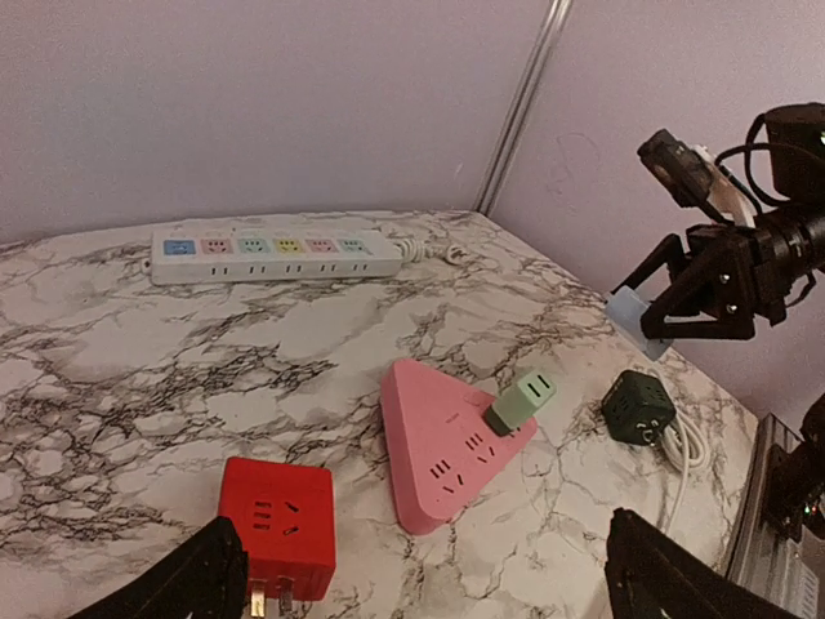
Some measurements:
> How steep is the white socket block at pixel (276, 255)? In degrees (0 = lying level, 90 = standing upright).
0 deg
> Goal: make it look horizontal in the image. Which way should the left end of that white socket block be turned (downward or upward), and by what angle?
turn it 1 deg upward
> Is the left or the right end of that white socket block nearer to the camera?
the left end
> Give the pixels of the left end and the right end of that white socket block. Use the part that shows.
(151, 260) and (401, 254)
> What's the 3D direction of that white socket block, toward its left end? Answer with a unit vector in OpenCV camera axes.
(-0.82, 0.07, -0.56)
